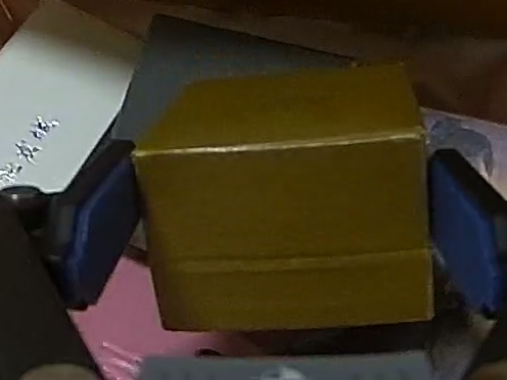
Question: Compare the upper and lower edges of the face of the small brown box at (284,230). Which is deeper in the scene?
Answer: The lower edge.

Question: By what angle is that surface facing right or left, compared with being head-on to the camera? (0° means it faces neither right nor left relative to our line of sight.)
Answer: Left by 4 degrees.

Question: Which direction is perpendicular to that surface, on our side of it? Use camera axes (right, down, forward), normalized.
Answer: [-0.11, 0.33, -0.94]

